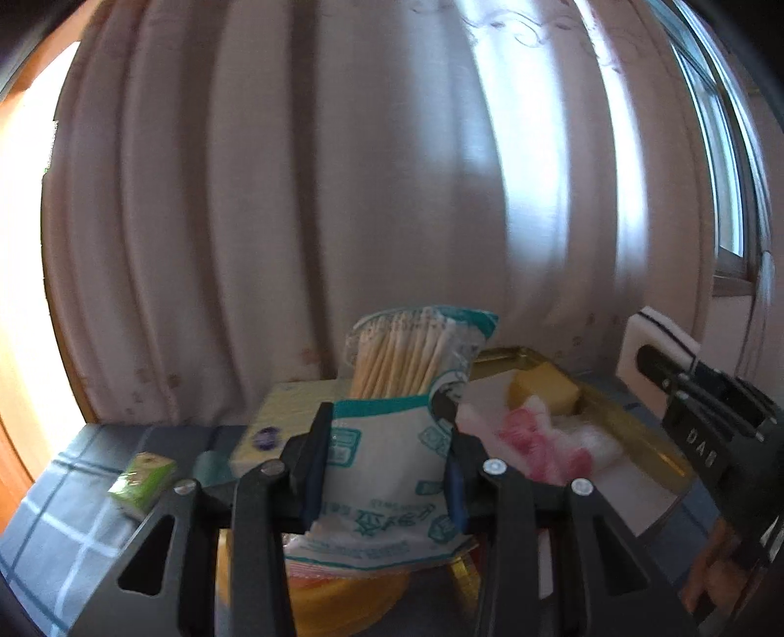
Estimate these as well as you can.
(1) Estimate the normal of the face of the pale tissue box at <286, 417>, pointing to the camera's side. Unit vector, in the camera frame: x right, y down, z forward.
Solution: (-0.11, -0.95, -0.28)
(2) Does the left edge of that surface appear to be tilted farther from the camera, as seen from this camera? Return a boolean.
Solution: true
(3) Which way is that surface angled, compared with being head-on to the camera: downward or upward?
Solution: up
